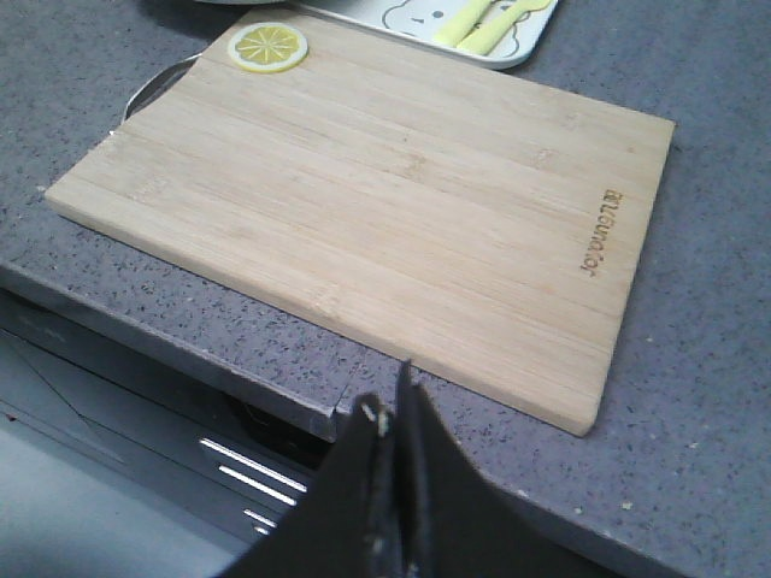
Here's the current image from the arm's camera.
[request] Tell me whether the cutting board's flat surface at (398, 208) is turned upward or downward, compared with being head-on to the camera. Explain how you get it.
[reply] Normal (right, down, forward): (0.03, -0.56, -0.83)
Result: Up
